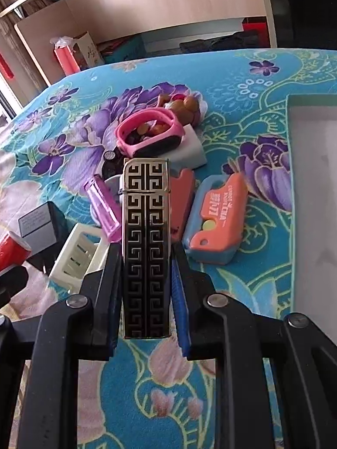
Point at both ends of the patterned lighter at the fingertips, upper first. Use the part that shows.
(x=144, y=157) and (x=146, y=339)
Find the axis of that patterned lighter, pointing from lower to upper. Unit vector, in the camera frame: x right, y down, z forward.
[-0.02, -0.99, 0.10]
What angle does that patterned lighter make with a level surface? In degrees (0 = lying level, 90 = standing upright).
27°
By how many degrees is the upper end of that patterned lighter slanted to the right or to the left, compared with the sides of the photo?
0°
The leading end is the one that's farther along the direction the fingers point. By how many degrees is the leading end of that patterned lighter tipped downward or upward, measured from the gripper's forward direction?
60° up
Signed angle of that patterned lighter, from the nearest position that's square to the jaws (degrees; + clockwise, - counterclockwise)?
-1
